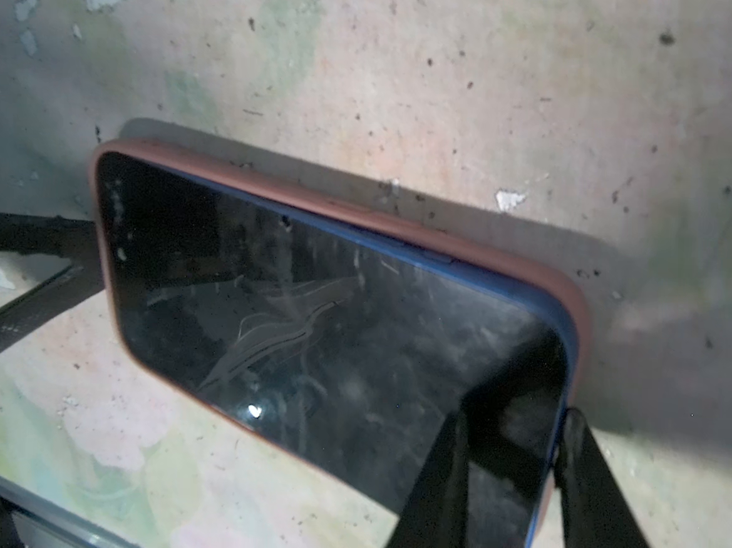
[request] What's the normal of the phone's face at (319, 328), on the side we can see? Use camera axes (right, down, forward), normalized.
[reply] [-0.59, 0.39, -0.71]
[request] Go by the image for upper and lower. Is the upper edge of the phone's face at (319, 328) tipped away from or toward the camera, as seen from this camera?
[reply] Toward the camera.
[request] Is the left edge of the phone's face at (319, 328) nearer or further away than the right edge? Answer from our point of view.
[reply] Further away.
